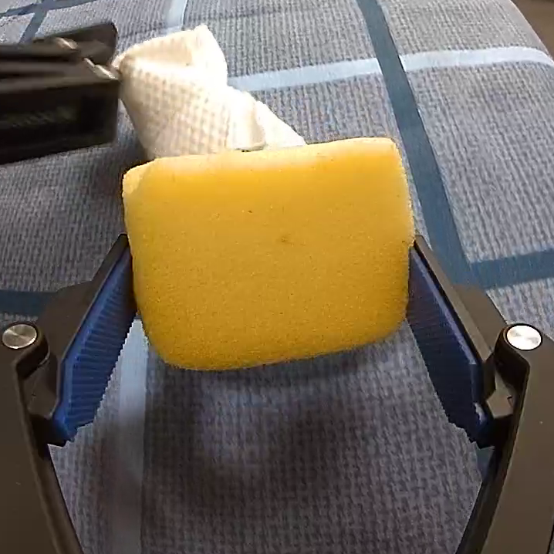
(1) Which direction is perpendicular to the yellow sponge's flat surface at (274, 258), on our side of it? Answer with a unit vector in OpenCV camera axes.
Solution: [0.13, 0.16, -0.98]
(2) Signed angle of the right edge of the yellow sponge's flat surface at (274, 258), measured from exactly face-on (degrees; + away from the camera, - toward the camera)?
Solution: 7
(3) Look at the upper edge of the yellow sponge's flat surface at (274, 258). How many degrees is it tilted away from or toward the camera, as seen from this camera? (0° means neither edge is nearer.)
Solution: 7° toward the camera
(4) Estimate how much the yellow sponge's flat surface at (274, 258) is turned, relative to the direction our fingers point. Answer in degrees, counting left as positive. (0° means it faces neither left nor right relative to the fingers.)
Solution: -7
